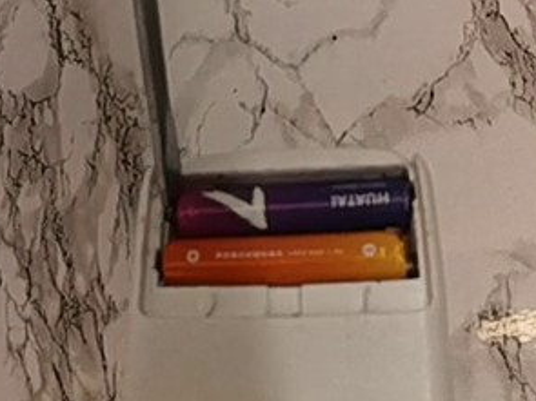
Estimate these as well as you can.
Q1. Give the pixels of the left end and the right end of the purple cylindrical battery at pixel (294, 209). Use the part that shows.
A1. (176, 211) and (412, 205)

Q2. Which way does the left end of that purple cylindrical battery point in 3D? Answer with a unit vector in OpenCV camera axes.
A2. [-0.99, 0.02, 0.11]

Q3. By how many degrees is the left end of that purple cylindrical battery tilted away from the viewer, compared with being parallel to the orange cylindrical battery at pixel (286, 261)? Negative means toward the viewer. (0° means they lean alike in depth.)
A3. 0

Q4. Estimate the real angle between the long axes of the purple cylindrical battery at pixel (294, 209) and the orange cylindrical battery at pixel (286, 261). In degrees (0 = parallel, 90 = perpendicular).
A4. 2 deg

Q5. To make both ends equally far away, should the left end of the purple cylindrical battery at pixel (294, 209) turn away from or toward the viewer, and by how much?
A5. Turn it 4 deg toward the viewer

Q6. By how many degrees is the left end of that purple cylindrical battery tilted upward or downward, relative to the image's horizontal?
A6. 1 deg down

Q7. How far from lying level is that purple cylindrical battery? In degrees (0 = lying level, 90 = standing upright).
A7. 15 deg

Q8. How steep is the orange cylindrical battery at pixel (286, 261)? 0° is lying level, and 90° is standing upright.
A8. 14 deg

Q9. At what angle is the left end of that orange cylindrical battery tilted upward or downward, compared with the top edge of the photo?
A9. 3 deg down

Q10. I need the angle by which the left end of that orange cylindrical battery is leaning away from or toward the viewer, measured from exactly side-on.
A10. 5 deg away

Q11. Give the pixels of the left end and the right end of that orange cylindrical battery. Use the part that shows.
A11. (164, 265) and (409, 253)

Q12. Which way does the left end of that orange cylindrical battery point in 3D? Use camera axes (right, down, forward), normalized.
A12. [-0.99, 0.05, 0.10]

